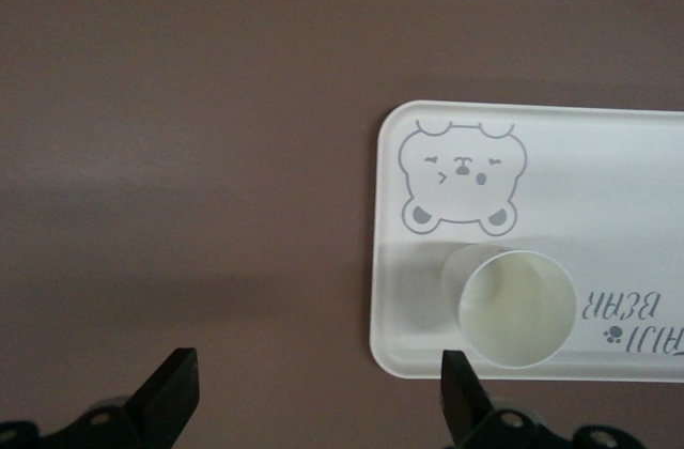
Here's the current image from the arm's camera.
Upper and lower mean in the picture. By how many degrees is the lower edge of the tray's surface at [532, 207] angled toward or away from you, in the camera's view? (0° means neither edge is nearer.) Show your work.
Normal (right, down, forward): [0.03, 0.11, -0.99]
Result: 5° away

